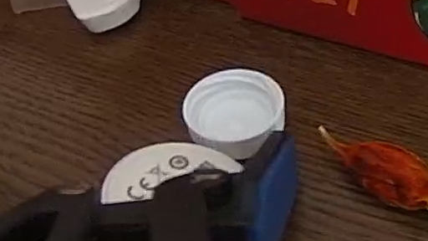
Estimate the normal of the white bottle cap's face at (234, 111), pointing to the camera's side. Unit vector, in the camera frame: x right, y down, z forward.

x=-0.17, y=-0.69, z=-0.70

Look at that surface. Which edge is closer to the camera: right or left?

Right.

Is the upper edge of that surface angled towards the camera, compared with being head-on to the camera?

No.

